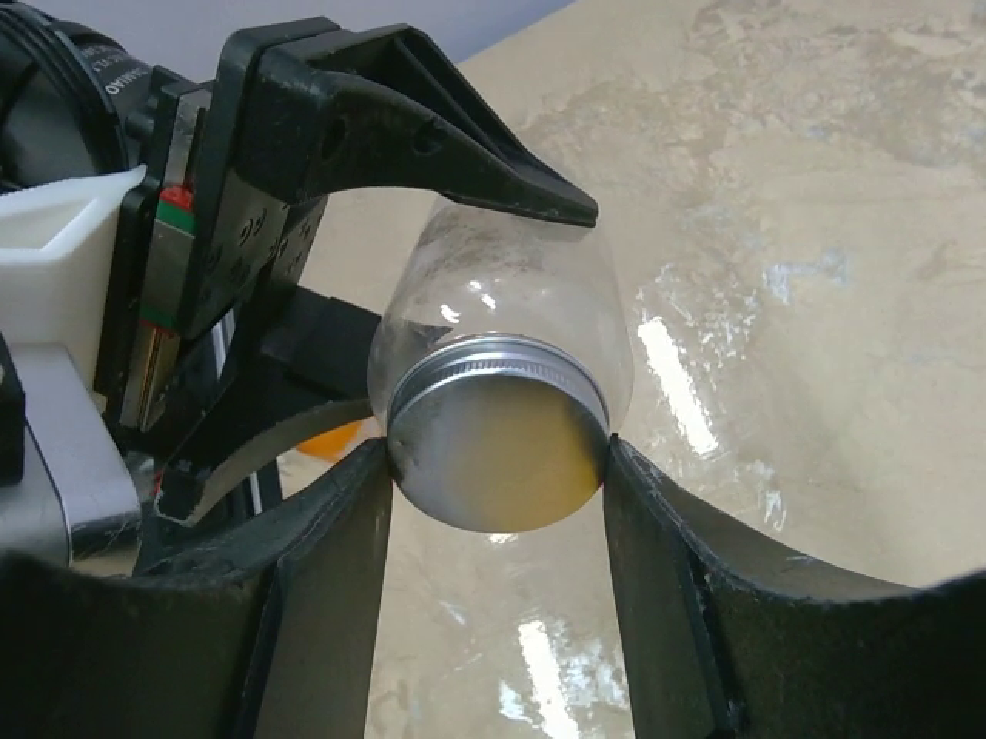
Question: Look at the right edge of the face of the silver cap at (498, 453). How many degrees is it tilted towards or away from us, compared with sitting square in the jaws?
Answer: 1° away from us

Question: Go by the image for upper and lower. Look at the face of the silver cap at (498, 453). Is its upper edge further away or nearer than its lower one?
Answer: nearer

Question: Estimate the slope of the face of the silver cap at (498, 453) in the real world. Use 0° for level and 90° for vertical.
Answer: 53°

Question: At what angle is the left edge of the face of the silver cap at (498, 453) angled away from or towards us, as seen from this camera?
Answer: 1° towards us

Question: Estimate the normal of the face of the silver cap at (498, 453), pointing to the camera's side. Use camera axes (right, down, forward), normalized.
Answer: (0.00, 0.50, -0.86)

